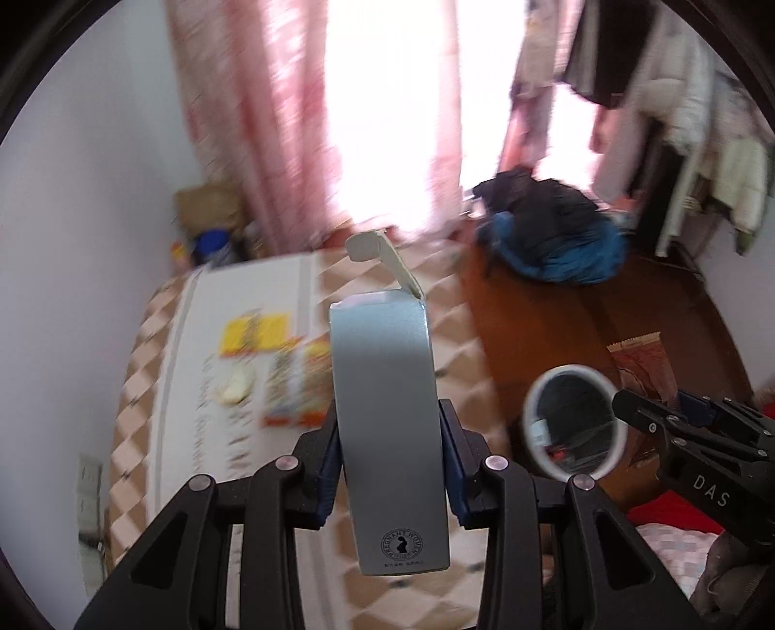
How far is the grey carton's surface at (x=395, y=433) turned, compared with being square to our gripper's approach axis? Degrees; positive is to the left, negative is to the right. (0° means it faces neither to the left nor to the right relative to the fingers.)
2
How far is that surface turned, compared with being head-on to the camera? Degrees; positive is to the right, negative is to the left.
0
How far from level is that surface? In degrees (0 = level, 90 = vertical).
24°.
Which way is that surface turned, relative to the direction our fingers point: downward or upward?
Upward.
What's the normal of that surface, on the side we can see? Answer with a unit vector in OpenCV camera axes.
x=-0.02, y=-0.22, z=-0.98
